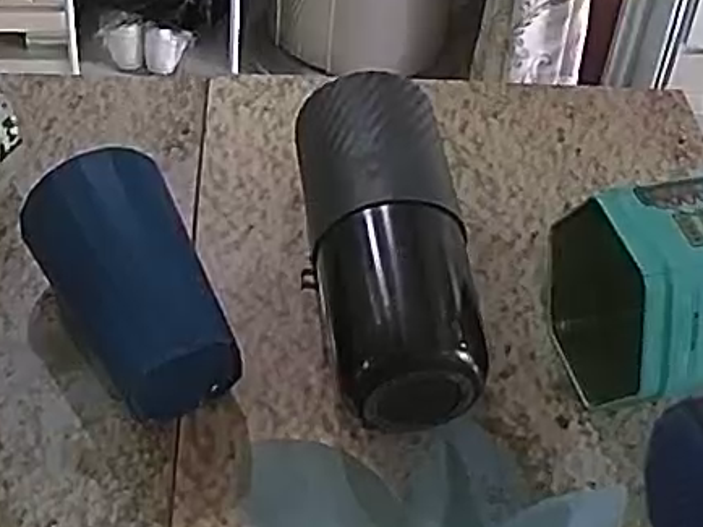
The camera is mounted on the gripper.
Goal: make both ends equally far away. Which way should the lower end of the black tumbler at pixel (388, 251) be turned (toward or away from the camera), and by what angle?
turn it 35° away from the camera
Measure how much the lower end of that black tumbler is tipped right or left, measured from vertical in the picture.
11° right
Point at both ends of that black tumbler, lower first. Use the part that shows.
(421, 428) and (352, 74)
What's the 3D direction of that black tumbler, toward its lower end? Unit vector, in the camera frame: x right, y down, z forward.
[0.14, 0.82, -0.56]
